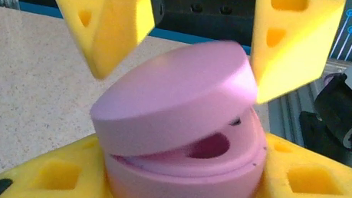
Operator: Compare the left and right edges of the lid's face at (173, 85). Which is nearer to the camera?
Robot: Right.
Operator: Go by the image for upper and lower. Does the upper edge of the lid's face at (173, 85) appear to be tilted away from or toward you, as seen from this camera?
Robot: Away.
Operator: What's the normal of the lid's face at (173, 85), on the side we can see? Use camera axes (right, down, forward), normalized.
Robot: [-0.33, -0.84, -0.43]
